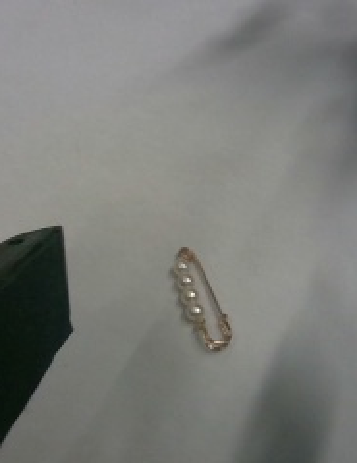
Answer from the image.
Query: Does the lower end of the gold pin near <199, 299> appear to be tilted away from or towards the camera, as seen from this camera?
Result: towards
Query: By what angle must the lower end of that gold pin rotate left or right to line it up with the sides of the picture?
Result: turn it left by 24°
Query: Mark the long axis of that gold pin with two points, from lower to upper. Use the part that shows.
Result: <221, 349> and <178, 249>
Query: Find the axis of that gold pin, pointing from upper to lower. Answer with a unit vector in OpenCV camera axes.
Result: (0.35, 0.78, -0.52)
